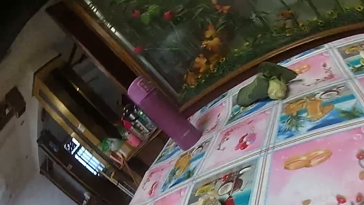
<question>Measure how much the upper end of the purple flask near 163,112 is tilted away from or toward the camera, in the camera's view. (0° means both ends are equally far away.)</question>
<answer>5° toward the camera.</answer>
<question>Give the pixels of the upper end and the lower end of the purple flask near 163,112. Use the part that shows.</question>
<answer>133,81 and 193,145</answer>
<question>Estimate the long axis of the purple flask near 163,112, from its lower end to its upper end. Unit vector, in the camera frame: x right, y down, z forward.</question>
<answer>[-0.65, -0.75, -0.11]</answer>
